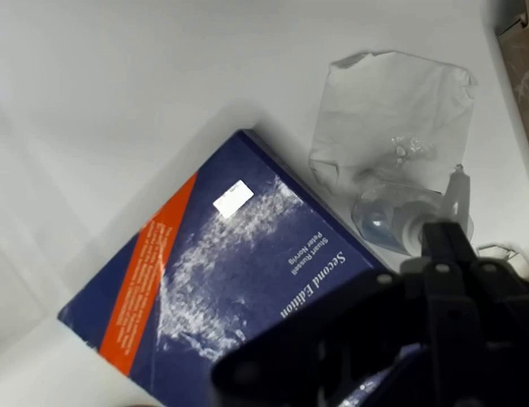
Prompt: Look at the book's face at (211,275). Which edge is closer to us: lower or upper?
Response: the upper edge

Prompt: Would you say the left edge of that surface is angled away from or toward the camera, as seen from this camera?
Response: away from the camera

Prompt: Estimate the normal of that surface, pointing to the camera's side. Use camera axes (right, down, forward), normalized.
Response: x=-0.18, y=0.09, z=-0.98

